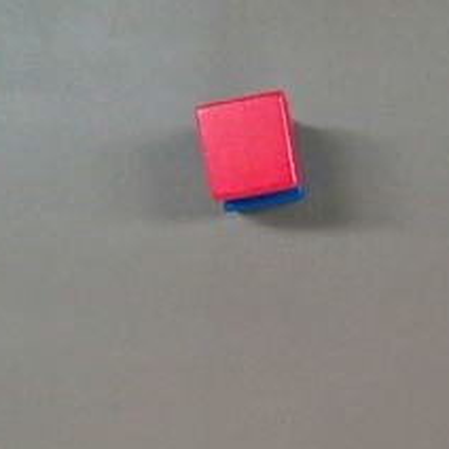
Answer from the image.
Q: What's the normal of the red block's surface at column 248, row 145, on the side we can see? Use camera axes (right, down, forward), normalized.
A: (-0.21, 0.09, -0.97)
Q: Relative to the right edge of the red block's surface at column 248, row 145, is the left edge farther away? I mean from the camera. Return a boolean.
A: true
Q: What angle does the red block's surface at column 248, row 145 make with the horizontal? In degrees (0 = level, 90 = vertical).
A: 6 deg
